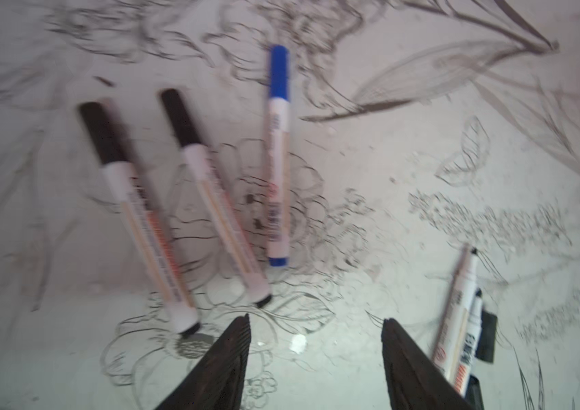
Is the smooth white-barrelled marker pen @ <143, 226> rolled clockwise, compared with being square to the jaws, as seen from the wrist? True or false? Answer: false
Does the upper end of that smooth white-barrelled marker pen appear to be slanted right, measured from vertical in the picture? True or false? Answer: false
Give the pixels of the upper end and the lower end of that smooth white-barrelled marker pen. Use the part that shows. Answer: <88, 102> and <192, 333>
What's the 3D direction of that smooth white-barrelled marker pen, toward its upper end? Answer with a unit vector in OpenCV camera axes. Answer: (-0.39, -0.92, -0.06)
